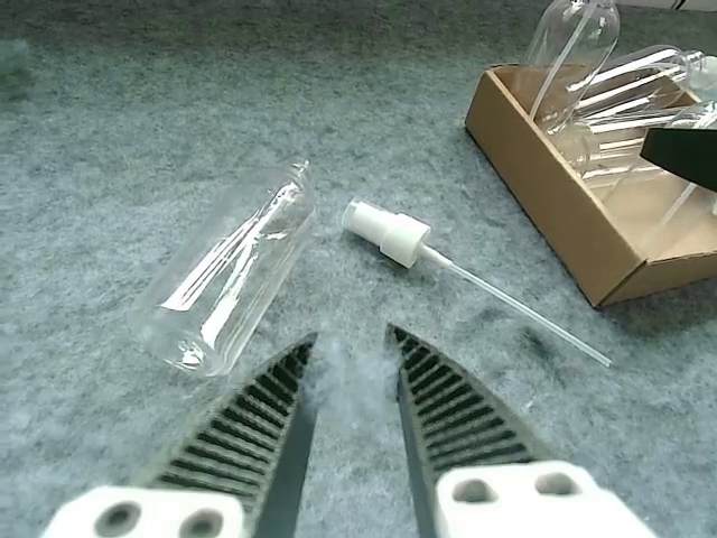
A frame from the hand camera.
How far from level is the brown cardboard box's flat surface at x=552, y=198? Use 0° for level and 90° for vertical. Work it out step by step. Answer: Normal (right, down, forward): (-0.92, 0.18, -0.36)
Up: (0.20, -0.60, -0.77)
Result: 89°
